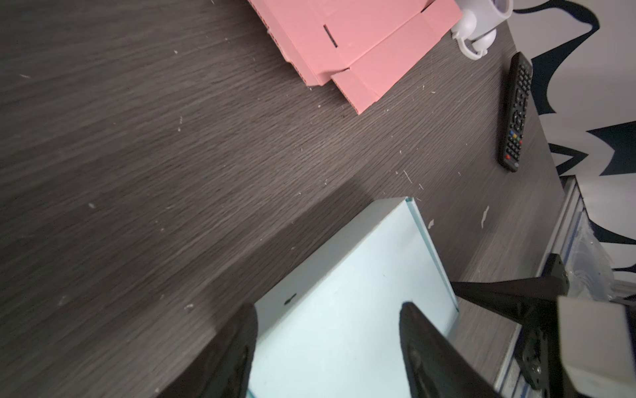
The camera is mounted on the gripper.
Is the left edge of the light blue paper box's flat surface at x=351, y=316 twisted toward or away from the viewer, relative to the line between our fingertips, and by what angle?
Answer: Toward by 29°
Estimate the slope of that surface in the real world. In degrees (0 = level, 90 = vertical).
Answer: 1°
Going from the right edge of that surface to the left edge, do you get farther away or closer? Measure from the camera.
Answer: Closer
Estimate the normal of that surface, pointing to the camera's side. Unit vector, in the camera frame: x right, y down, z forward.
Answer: (0.47, -0.06, -0.88)
